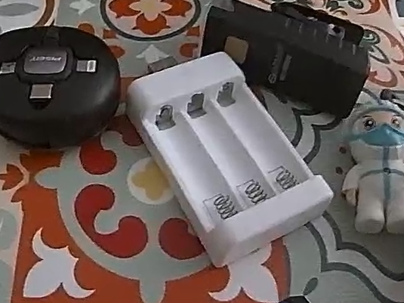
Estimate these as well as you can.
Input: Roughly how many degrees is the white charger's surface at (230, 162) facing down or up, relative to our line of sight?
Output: up by 34°
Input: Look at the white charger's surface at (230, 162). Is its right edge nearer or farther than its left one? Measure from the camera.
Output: farther
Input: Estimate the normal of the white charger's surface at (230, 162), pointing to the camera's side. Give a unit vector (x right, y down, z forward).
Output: (0.13, -0.57, -0.81)
